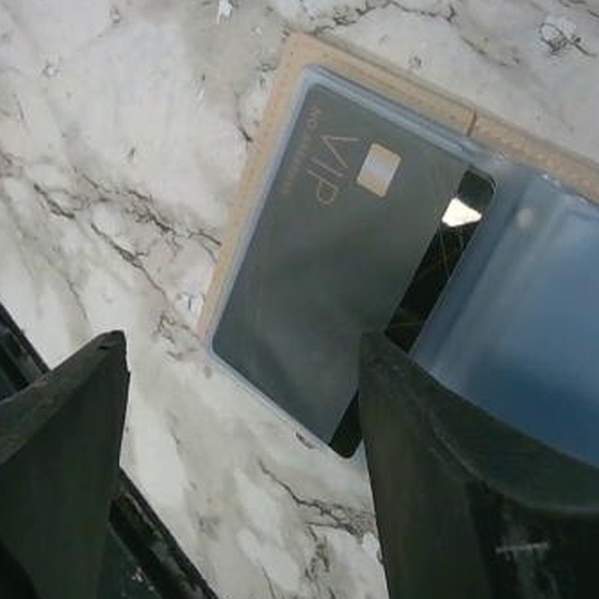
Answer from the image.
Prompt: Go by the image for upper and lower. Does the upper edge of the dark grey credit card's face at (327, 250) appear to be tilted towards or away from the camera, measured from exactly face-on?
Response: towards

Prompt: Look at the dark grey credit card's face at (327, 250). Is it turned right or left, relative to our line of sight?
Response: left

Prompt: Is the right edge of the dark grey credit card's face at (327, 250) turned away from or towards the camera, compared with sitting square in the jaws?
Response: towards

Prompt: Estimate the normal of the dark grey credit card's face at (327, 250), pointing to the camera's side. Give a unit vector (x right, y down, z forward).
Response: x=-0.57, y=0.21, z=-0.79

